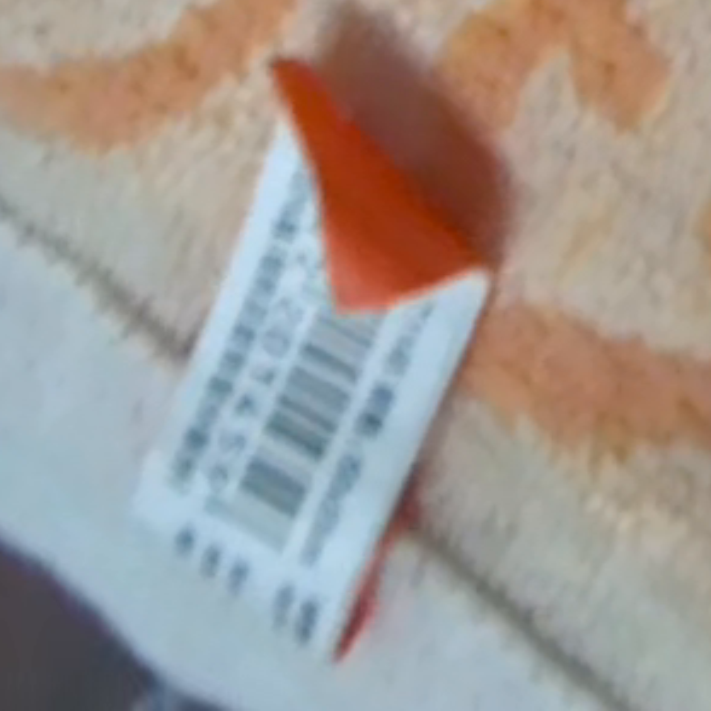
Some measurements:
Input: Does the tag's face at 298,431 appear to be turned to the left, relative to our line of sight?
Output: yes
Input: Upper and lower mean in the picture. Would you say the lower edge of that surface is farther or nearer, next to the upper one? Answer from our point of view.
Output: farther
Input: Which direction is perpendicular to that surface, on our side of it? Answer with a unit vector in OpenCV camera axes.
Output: [-0.55, 0.55, -0.63]
